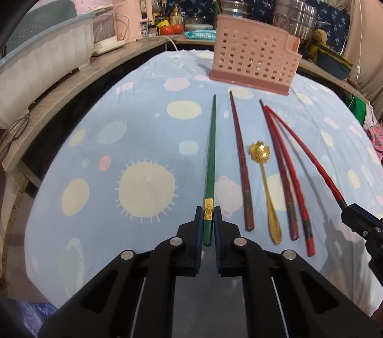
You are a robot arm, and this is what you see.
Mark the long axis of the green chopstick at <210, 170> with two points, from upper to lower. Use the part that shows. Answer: <214, 94> and <206, 246>
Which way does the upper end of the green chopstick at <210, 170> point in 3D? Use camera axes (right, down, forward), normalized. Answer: [0.12, -0.76, 0.64]
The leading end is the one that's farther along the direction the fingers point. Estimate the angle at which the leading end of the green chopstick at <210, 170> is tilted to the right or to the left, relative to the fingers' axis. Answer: right by 4 deg
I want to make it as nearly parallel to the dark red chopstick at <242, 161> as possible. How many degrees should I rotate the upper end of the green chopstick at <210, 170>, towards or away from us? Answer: turn it towards us by 7 deg
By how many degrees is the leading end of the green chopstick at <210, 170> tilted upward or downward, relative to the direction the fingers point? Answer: up by 34 deg
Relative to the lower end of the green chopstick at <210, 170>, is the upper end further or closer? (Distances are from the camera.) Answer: further
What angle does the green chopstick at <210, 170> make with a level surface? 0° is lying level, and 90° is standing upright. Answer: 7 deg
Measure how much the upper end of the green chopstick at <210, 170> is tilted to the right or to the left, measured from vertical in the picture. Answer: right by 3 deg
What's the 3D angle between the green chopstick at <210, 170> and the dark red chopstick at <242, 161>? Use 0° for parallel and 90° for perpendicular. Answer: 7 deg
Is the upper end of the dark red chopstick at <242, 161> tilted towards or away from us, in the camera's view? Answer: away
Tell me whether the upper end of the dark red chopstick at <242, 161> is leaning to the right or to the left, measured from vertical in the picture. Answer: left
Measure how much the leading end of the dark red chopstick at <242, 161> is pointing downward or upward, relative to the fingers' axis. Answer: up by 40 deg
